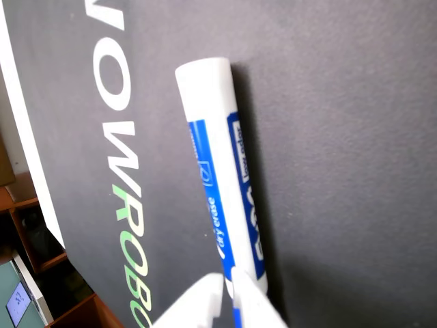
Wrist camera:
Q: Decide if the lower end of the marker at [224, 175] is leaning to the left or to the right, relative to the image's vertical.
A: right
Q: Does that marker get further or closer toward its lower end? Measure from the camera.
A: further
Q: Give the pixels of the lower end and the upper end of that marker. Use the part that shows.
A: [250, 296] and [200, 59]
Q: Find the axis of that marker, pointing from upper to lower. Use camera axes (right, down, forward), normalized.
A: (0.20, 0.96, 0.20)
